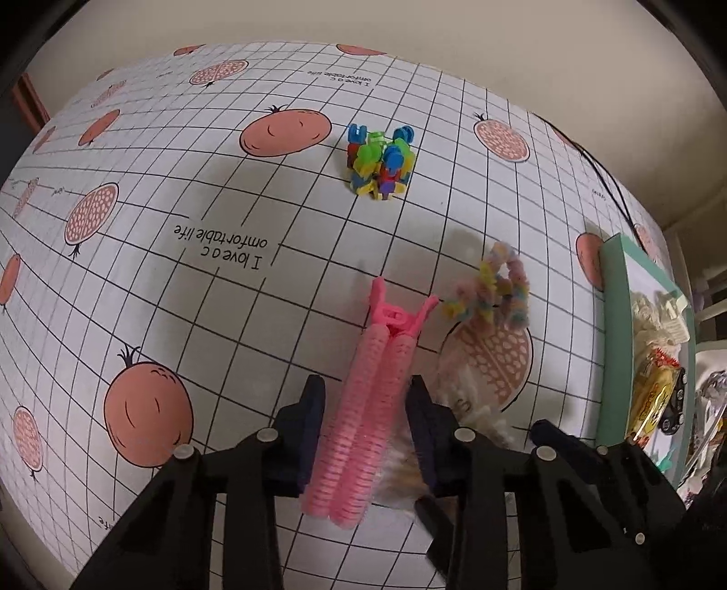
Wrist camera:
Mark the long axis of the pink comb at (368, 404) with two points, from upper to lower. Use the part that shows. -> (407, 284) and (325, 521)
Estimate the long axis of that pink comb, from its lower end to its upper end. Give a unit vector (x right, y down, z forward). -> [0.32, -0.88, 0.35]
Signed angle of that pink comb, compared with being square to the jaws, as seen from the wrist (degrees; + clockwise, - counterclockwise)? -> 22
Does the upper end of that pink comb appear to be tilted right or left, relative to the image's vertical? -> right
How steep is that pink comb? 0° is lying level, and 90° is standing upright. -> 1°
